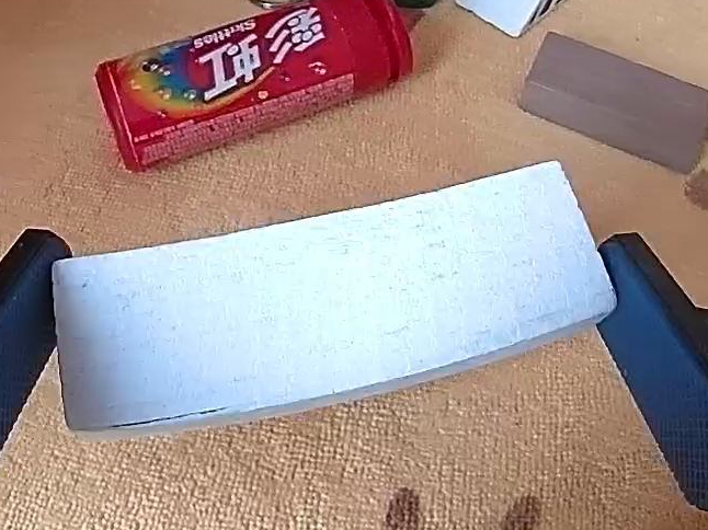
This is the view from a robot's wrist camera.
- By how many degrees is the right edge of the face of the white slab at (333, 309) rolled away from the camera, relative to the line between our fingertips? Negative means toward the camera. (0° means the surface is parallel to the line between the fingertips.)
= 0
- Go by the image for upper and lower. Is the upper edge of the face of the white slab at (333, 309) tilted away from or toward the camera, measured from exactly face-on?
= away from the camera
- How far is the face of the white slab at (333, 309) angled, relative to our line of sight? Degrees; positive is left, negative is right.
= -1
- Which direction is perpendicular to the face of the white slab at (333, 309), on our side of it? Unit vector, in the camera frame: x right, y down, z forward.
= x=0.05, y=-0.31, z=-0.95
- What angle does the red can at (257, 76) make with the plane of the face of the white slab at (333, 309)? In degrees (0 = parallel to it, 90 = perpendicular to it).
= 5 degrees
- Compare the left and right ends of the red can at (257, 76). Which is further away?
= the right end
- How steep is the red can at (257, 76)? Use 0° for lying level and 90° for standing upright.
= 0 degrees
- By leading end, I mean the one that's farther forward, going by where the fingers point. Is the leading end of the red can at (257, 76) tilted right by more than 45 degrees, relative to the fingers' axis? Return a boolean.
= true
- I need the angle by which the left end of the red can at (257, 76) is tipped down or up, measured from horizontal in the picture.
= 20 degrees down
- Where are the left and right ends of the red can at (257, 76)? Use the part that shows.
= (111, 128) and (404, 23)
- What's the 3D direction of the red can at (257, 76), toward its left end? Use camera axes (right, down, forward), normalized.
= x=-0.87, y=0.41, z=-0.26
